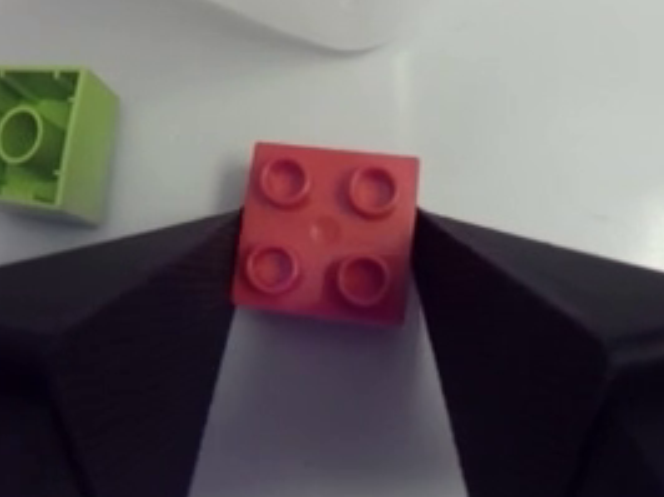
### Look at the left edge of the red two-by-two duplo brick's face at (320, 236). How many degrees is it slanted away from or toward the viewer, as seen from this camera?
4° away from the viewer

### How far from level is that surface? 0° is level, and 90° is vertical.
5°

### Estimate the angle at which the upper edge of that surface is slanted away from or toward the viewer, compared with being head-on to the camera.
3° away from the viewer

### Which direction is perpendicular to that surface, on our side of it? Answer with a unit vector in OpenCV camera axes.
[-0.06, -0.03, -1.00]

